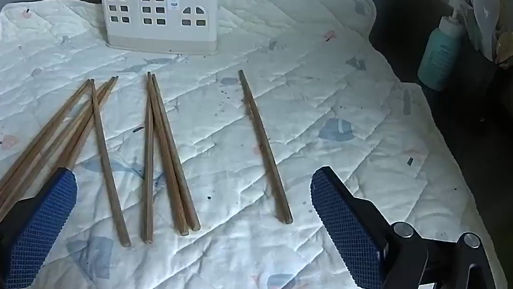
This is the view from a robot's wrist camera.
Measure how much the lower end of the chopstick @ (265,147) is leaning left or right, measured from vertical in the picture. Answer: right by 18°
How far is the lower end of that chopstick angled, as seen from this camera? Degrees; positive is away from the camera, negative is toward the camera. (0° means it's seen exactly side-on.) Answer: -45
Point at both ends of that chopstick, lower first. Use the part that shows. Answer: (288,224) and (239,70)
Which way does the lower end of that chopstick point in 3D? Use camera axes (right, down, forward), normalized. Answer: (0.21, 0.71, -0.67)
